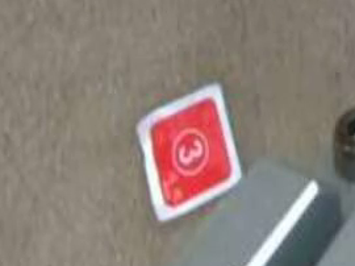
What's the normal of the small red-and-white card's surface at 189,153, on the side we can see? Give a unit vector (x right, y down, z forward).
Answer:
[-0.04, 0.04, -1.00]
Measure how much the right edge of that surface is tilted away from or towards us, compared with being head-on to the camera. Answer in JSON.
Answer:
{"direction": "towards", "degrees": 1}
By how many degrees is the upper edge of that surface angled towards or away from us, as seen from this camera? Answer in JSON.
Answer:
{"direction": "towards", "degrees": 4}
